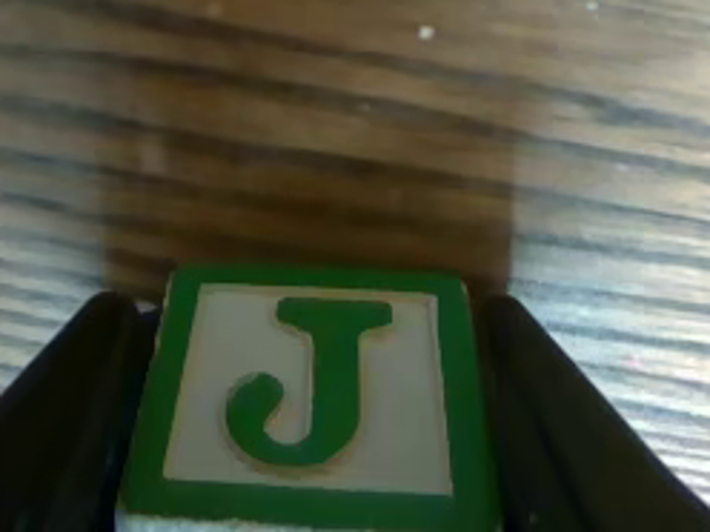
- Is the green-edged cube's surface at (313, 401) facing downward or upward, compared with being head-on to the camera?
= Up.
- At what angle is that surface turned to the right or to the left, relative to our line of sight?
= Right by 1 degree.
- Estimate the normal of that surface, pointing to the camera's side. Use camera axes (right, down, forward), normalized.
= x=0.05, y=-0.69, z=-0.72
